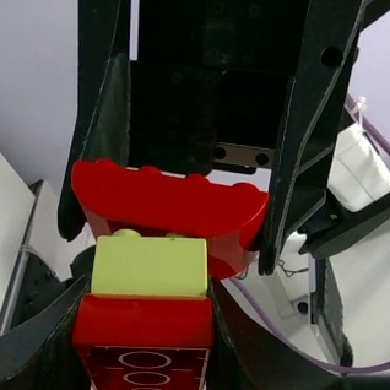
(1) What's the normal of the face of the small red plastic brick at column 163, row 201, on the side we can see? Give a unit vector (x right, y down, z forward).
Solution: (-0.04, -0.54, -0.84)
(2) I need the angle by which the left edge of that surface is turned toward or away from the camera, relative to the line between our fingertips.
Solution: away by 5°
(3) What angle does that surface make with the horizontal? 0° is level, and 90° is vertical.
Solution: 73°
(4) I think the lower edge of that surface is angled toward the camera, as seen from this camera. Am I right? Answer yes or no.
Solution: yes
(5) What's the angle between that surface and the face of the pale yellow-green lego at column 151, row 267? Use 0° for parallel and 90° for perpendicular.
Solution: 6°
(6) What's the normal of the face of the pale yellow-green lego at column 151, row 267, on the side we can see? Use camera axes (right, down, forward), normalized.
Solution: (0.06, -0.55, -0.83)
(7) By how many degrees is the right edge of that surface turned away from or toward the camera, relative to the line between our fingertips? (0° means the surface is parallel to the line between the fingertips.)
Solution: away by 1°
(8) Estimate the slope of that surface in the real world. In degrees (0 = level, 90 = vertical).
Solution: 67°
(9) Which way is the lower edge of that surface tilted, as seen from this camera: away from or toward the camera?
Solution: toward
